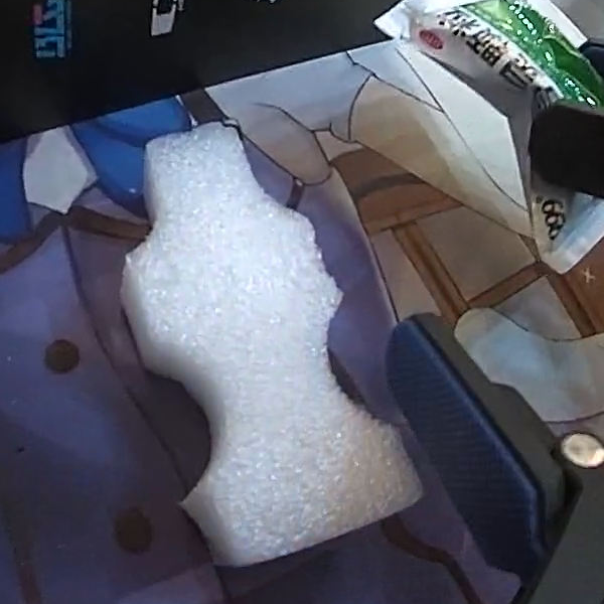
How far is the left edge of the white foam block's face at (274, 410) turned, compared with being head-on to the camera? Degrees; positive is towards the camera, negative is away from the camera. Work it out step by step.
Normal (right, down, forward): [0.25, -0.38, -0.89]
Result: 13

